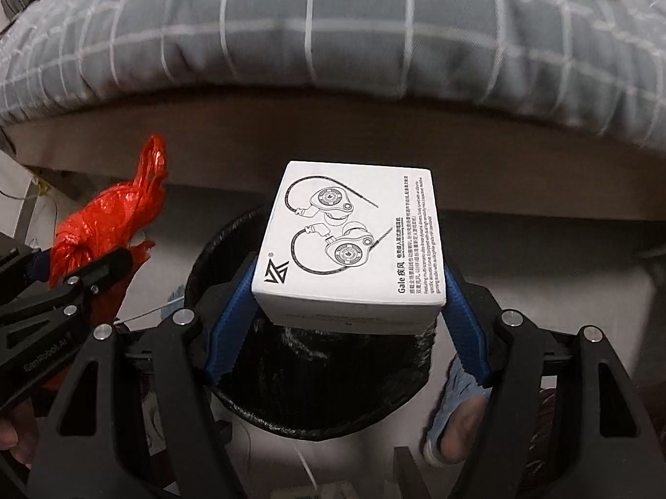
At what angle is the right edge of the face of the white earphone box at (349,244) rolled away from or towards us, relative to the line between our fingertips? 0 degrees
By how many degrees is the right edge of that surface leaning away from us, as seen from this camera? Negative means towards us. 0
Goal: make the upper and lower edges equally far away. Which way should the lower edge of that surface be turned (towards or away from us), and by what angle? Turn it 32 degrees away from us
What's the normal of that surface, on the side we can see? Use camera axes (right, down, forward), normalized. (-0.04, -0.52, -0.85)
